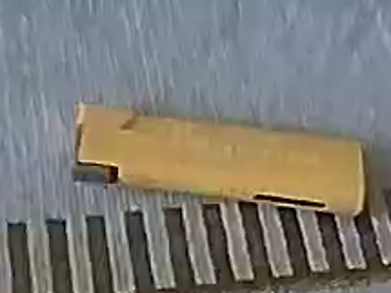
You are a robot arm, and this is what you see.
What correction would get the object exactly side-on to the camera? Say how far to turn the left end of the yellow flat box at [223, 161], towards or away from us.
Turn it away from us by 5 deg.
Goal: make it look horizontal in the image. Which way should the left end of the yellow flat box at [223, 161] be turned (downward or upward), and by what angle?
Turn it downward by 7 deg.
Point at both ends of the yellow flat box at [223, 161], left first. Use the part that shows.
[71, 144] and [375, 180]
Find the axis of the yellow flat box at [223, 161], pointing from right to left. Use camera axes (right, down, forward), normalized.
x=-0.99, y=-0.11, z=-0.07
